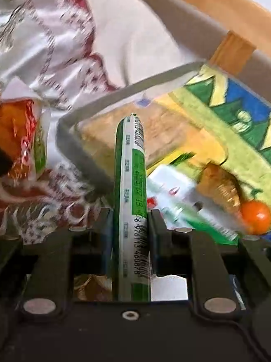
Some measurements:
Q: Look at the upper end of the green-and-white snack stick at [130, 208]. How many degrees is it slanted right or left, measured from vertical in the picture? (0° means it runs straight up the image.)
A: left by 1 deg
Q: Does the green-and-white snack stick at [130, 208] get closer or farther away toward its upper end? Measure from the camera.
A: farther away
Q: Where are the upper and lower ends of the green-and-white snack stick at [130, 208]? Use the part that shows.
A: [129, 114] and [132, 301]
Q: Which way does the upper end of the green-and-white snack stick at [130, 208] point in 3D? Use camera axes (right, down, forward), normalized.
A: (-0.02, -0.76, 0.65)
